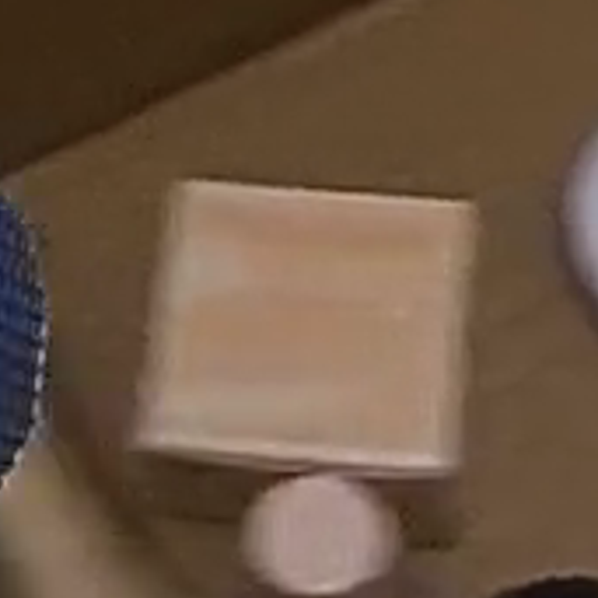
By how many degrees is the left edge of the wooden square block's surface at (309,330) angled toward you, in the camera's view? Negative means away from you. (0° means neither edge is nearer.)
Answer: -7
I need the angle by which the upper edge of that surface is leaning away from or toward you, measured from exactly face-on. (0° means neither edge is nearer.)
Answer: 24 degrees away from me
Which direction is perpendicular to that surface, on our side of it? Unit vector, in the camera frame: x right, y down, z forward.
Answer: (-0.12, -0.42, -0.90)
